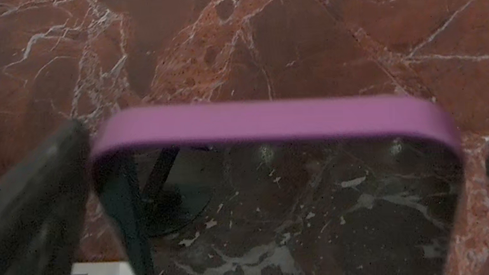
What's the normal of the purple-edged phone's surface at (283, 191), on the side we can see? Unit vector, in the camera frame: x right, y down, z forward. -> (-0.07, 0.77, -0.63)
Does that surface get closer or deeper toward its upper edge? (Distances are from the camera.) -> Closer.
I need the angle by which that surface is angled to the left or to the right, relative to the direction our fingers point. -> 1 degree left.
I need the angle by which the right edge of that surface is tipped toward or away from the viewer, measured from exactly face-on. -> 1 degree toward.
